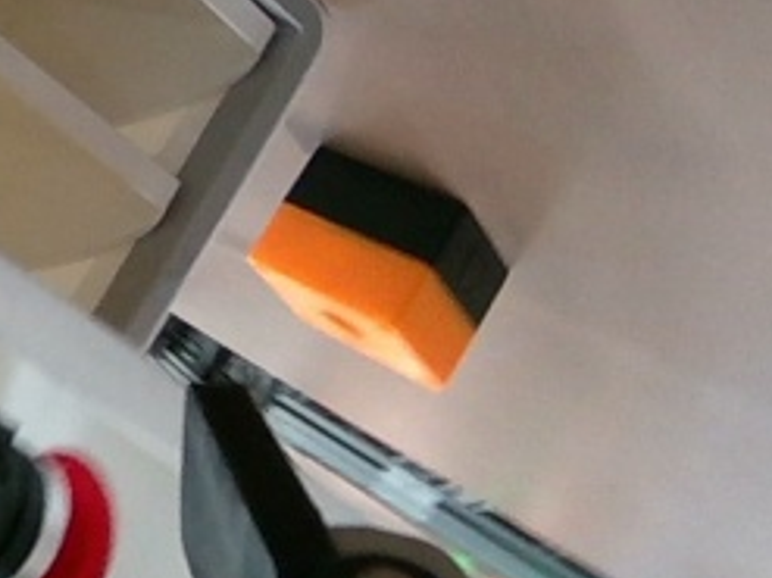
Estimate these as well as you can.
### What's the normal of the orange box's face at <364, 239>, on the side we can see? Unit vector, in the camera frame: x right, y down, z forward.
[-0.33, -0.32, -0.89]

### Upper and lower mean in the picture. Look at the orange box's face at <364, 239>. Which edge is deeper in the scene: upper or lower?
upper

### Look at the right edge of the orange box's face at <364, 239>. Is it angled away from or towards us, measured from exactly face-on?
towards

